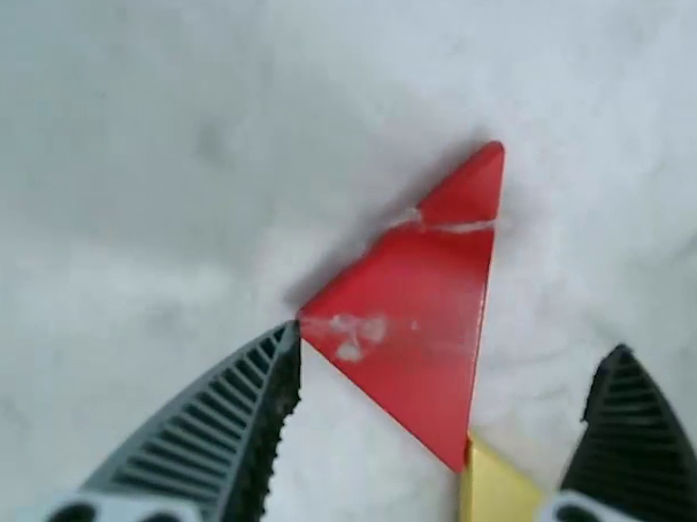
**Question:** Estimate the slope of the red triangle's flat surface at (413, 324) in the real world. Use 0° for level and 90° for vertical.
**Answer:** 1 degree

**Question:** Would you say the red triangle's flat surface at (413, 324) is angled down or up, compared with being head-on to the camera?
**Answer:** down

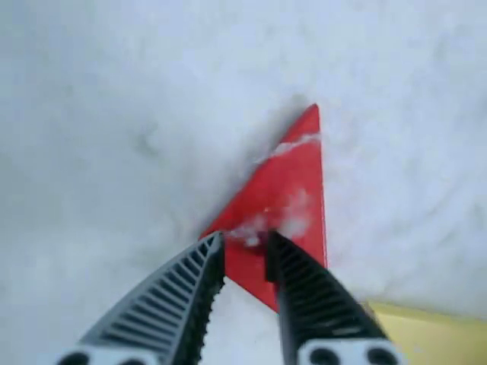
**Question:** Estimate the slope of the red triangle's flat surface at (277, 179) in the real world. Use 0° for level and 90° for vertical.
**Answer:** 5 degrees

